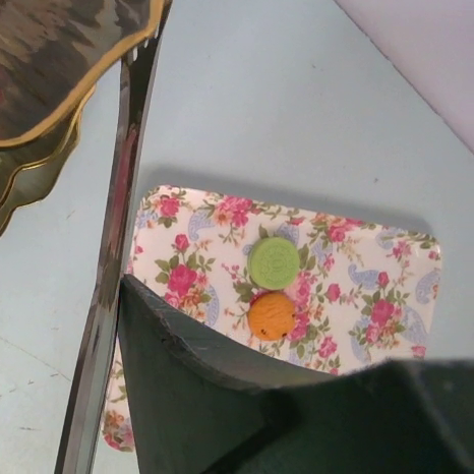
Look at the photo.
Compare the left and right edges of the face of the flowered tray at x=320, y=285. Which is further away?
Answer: the right edge
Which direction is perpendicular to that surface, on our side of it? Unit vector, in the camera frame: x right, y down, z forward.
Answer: x=0.56, y=0.07, z=-0.83
